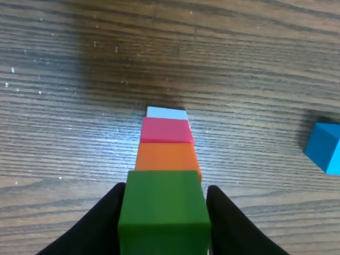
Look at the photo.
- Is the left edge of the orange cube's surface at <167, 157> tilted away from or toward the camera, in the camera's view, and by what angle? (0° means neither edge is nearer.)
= toward by 2 degrees
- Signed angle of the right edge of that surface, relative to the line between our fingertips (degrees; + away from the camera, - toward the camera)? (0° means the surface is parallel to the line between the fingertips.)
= 0
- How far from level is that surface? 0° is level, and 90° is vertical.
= 87 degrees
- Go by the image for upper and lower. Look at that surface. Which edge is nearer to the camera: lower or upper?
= lower
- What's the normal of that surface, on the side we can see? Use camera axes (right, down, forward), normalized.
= x=0.03, y=-0.90, z=-0.43
